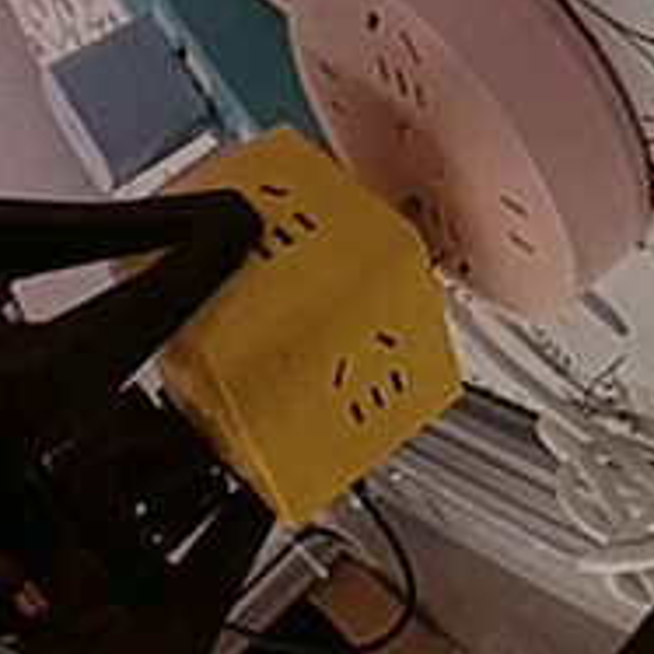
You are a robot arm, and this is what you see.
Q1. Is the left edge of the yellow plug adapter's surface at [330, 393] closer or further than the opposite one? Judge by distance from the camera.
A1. closer

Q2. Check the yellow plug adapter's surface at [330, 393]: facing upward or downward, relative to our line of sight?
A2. down

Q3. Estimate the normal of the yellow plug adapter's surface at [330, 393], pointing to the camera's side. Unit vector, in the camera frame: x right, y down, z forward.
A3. x=0.57, y=0.51, z=-0.65

